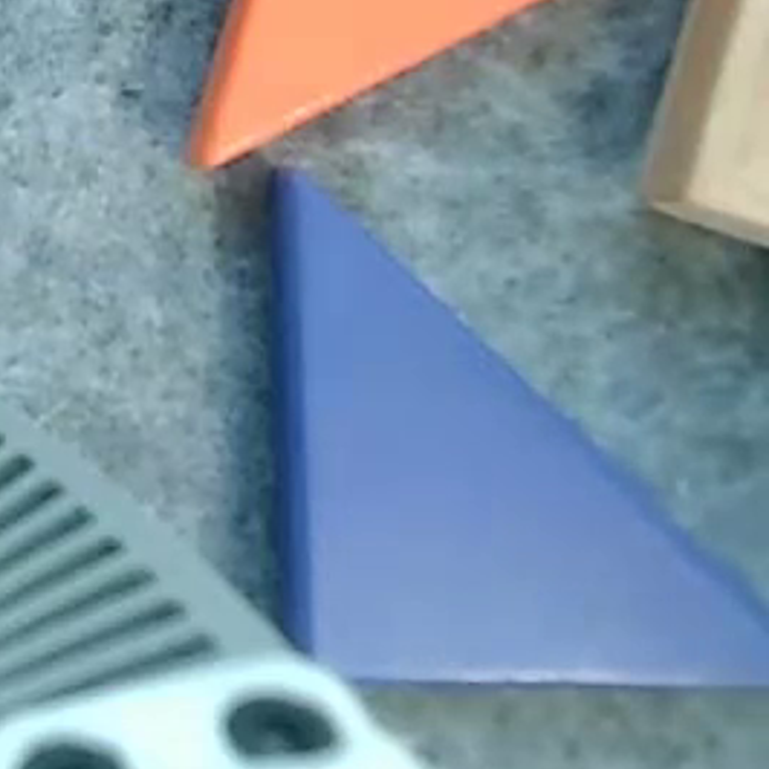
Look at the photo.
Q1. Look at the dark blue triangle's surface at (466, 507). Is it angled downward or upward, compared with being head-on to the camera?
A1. Down.

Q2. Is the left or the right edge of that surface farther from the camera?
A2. Right.

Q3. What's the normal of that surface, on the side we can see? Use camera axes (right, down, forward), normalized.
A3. [0.32, 0.08, -0.94]

